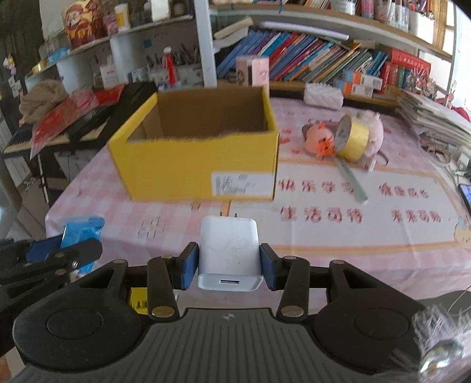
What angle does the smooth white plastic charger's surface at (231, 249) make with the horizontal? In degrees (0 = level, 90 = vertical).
9 degrees
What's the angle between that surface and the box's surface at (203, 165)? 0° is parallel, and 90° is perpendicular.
89 degrees
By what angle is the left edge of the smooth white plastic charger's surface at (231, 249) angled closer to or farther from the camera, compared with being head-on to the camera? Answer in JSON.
{"direction": "closer", "degrees": 7}
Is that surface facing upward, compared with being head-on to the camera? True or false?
true
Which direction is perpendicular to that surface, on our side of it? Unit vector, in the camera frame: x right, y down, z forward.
(0.12, -0.72, -0.68)
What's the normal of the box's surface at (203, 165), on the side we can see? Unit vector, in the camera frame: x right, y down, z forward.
(-0.03, 0.69, -0.72)
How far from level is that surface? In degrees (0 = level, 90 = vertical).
90 degrees
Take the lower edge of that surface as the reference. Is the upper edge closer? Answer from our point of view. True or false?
true
